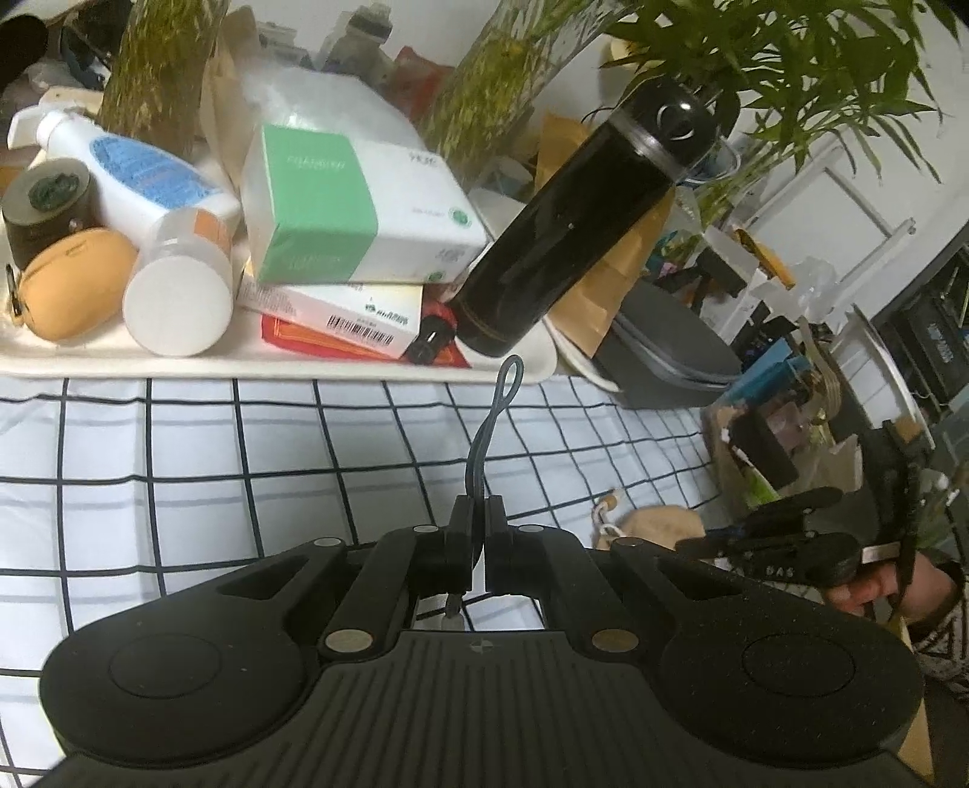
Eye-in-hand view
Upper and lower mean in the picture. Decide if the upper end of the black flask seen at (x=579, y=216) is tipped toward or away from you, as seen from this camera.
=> toward me
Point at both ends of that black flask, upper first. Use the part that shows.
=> (x=693, y=96) and (x=466, y=344)
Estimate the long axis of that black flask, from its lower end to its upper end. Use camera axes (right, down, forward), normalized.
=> (0.56, -0.57, -0.60)
